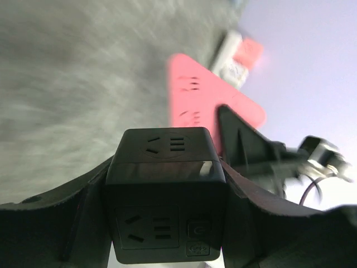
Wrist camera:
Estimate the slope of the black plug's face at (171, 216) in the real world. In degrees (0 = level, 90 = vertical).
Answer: 59°.
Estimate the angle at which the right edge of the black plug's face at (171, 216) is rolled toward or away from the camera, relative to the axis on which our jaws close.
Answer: 3° away from the camera.
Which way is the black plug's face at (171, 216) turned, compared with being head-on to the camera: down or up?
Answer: Down.
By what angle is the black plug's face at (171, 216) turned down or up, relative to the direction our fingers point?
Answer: 27° up.
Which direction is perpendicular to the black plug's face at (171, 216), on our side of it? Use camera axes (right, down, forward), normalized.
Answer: [0.05, 0.40, -0.92]
